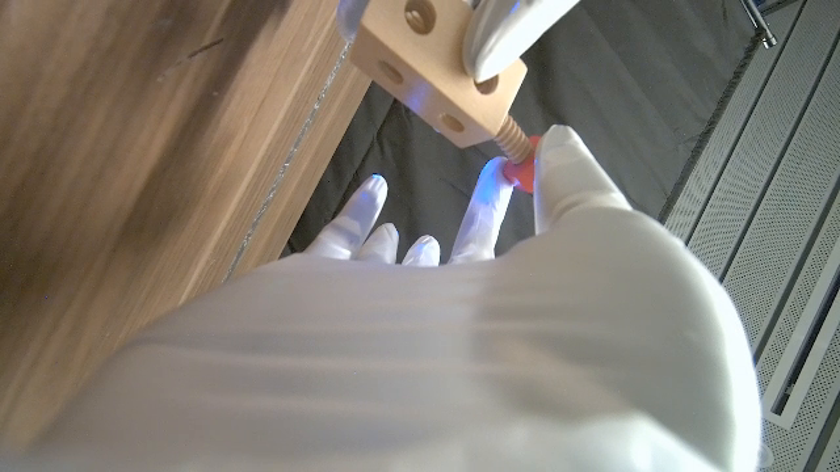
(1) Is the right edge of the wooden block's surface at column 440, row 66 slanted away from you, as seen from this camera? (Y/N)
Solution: Y
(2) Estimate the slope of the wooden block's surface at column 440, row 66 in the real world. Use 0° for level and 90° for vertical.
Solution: 87 deg
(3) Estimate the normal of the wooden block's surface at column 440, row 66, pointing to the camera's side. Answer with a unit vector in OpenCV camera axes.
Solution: x=0.26, y=0.10, z=-0.96
